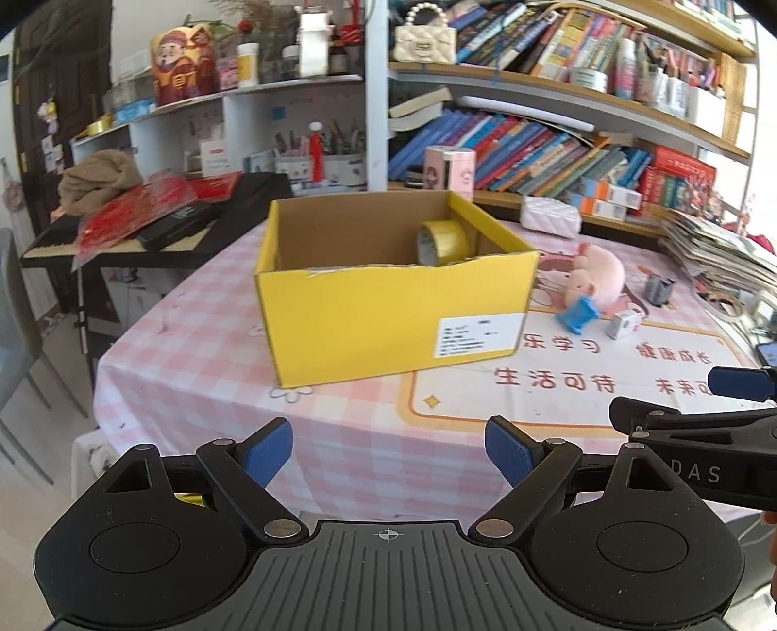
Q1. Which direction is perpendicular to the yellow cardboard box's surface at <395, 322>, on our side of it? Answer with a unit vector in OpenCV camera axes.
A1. [0.22, 0.55, -0.80]

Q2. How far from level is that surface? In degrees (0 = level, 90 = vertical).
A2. 90°

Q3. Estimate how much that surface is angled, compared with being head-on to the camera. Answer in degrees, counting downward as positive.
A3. 36

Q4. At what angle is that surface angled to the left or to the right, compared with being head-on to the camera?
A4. Right by 17°

